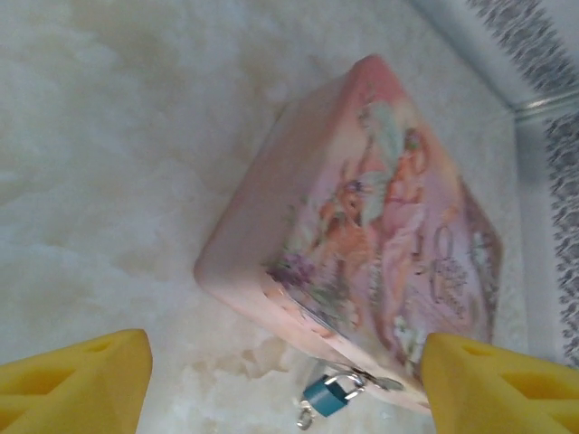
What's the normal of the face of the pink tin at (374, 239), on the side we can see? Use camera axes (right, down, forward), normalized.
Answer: x=0.66, y=-0.11, z=-0.74
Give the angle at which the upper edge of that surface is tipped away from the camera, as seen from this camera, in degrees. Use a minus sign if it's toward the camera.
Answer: 7
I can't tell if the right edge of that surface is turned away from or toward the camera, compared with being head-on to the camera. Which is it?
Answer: Away.
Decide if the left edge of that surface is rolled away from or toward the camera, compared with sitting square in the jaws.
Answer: Toward.
